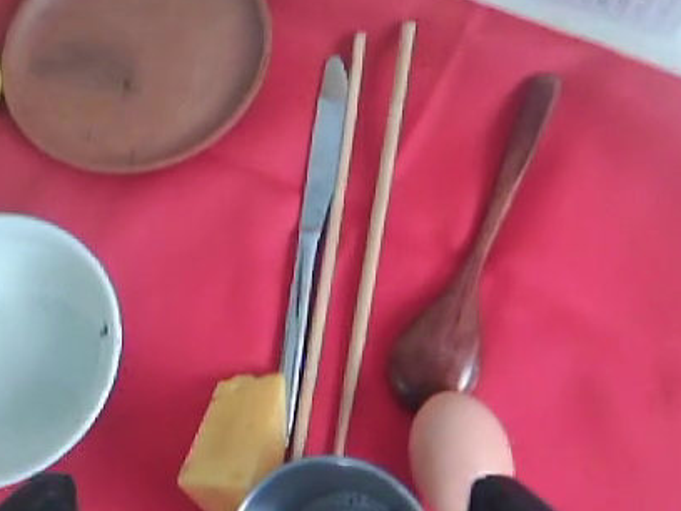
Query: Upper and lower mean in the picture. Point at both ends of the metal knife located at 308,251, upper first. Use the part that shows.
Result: 338,57 and 280,438
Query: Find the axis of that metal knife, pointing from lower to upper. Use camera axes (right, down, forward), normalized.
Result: (0.13, -0.94, 0.32)
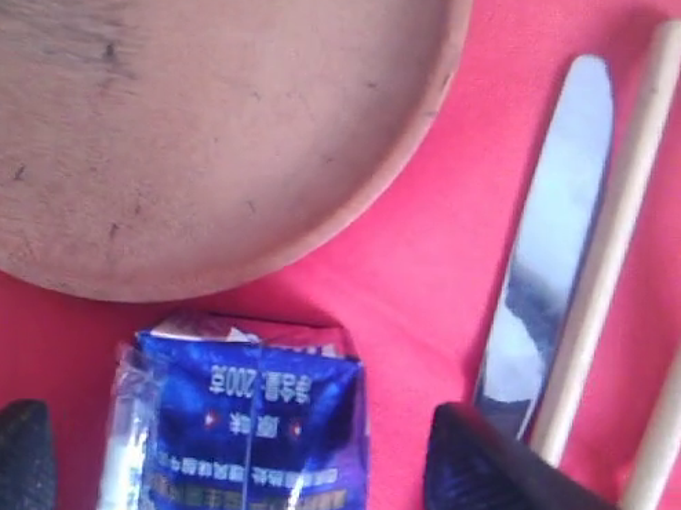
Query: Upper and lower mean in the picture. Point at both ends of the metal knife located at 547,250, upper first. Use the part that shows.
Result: 601,56 and 497,432
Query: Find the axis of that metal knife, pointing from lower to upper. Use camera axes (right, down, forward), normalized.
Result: (0.24, -0.97, -0.03)
